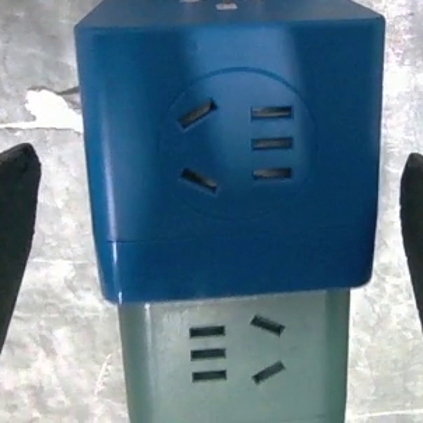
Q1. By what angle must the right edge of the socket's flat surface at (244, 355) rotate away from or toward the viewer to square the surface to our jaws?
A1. turn it 5° toward the viewer

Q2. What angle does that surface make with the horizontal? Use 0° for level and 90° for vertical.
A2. 3°

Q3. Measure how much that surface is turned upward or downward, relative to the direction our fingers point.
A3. 30° upward

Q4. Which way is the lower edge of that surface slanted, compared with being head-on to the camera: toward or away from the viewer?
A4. away from the viewer

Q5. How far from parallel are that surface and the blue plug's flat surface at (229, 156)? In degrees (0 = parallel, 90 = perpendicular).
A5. 8°

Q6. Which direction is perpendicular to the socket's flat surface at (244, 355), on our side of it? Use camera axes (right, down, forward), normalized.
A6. [0.04, 0.53, -0.85]

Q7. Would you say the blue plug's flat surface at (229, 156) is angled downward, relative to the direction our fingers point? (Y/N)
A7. N

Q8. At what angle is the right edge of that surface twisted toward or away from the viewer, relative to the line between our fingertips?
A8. 6° away from the viewer

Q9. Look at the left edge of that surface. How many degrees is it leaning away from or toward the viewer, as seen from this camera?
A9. 4° toward the viewer

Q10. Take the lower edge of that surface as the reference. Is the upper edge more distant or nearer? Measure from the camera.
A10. nearer

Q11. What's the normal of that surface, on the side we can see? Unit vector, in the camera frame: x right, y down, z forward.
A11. [0.05, 0.40, -0.92]

